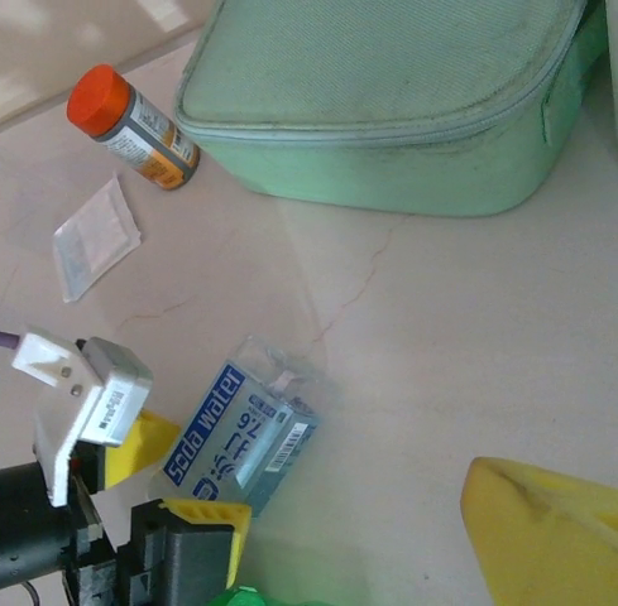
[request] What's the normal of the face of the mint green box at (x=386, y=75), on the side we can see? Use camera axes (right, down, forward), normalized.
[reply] x=-0.41, y=-0.31, z=-0.86
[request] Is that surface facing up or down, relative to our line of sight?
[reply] up
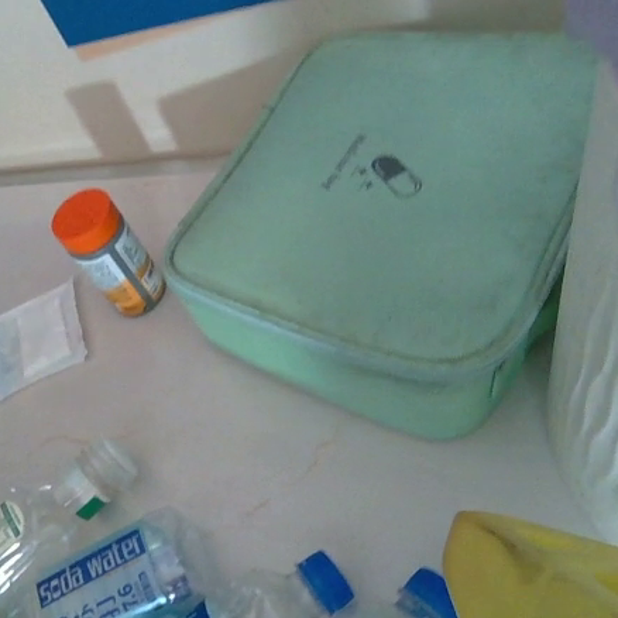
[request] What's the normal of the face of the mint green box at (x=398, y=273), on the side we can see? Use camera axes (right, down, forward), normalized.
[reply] x=-0.18, y=-0.53, z=-0.83
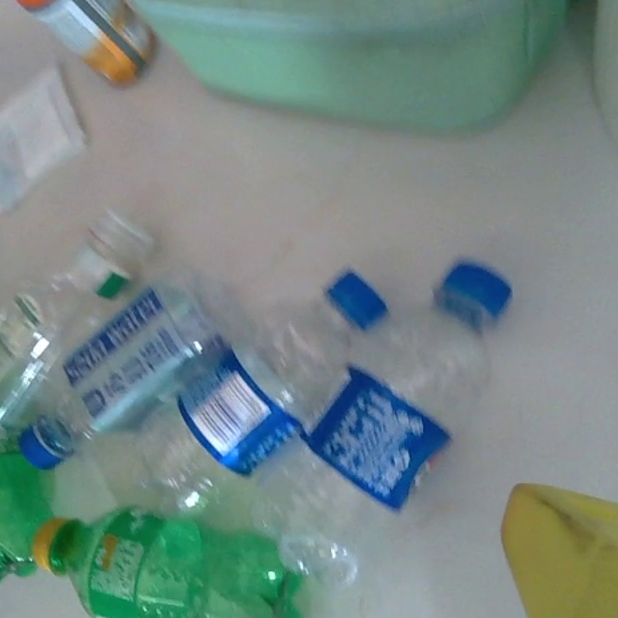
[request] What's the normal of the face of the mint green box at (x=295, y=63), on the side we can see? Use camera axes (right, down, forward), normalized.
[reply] x=-0.39, y=0.92, z=-0.07
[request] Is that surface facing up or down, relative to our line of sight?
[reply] down
